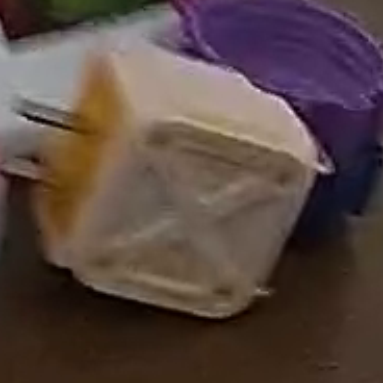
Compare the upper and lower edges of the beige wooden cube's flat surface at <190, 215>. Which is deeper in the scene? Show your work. Normal (right, down, forward): (0.28, 0.46, -0.84)
Result: Lower
